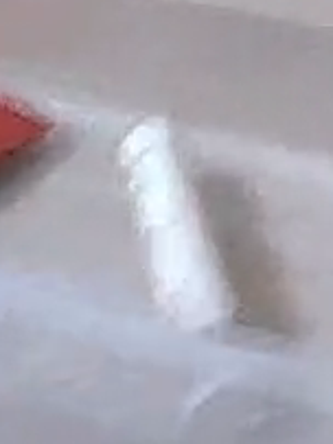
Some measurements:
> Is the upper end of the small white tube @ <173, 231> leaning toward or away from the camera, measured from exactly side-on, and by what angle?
Away from the camera by 45 deg.
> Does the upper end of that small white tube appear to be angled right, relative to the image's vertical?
No.
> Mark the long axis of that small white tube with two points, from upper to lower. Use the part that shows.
<137, 123> and <208, 339>
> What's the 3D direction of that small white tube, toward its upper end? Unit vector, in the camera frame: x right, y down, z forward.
[-0.22, -0.67, 0.71]
